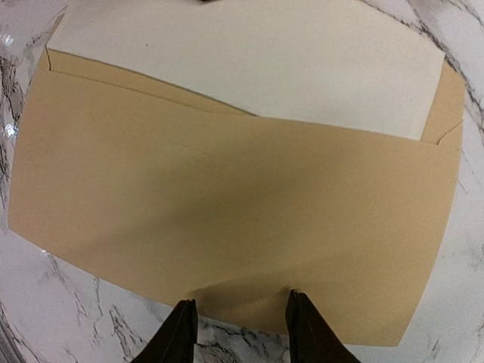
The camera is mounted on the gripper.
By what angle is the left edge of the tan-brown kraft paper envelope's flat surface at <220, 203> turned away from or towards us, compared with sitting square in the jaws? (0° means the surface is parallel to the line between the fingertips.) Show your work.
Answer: Normal (right, down, forward): x=-0.08, y=0.02, z=-1.00
Line between the fingertips: x=1.00, y=-0.01, z=0.02
Result: 6° away from us
